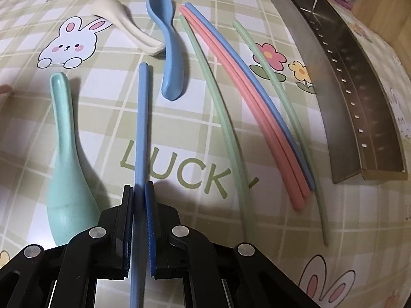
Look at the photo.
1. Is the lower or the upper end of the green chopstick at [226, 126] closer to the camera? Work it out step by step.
Ends: upper [180, 14]; lower [252, 244]
Axis, lower to upper (right, down, forward): (-0.23, -0.93, 0.28)
Result: Lower
